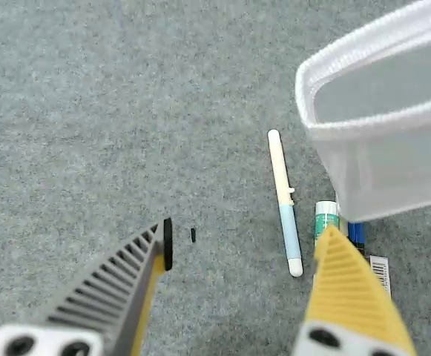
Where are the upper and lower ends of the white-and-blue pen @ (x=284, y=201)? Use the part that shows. (x=273, y=129) and (x=297, y=276)
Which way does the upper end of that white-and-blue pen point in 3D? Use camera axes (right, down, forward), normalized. [-0.08, -0.93, 0.36]
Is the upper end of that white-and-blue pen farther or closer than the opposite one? Farther.
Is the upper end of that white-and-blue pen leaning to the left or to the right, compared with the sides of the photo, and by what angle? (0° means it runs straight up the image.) Left by 9°.
